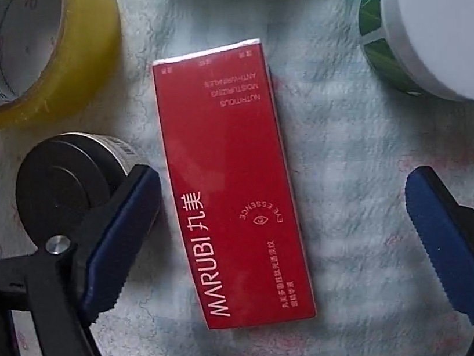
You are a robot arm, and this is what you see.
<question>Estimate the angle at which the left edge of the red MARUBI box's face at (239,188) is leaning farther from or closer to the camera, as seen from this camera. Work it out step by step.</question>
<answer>Normal (right, down, forward): x=-0.12, y=0.19, z=-0.97
Result: farther by 7°</answer>
